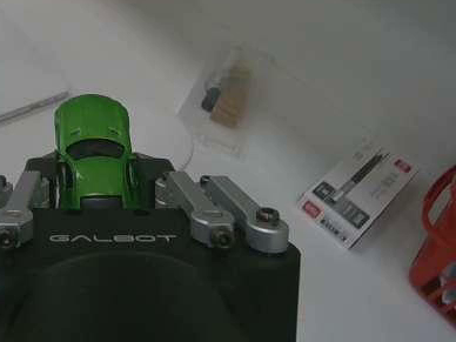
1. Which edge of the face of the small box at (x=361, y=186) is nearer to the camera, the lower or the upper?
lower
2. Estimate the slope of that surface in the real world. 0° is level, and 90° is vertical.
1 degree
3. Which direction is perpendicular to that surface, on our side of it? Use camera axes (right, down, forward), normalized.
x=0.33, y=-0.63, z=-0.71
